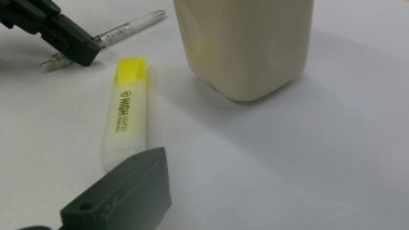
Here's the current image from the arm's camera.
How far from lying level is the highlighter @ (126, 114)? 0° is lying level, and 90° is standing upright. 0°
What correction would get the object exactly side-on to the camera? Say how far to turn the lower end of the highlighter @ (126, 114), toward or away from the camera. Turn it away from the camera by 54°
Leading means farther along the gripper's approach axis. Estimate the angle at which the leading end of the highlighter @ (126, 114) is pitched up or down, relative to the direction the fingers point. Up by 28°
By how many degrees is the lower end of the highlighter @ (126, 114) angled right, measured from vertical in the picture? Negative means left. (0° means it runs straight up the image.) -7
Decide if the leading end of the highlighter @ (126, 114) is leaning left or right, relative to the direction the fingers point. Left
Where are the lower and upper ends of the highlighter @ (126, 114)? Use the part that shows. (120, 171) and (133, 56)
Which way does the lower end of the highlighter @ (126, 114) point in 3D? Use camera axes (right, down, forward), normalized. x=0.11, y=0.62, z=-0.77
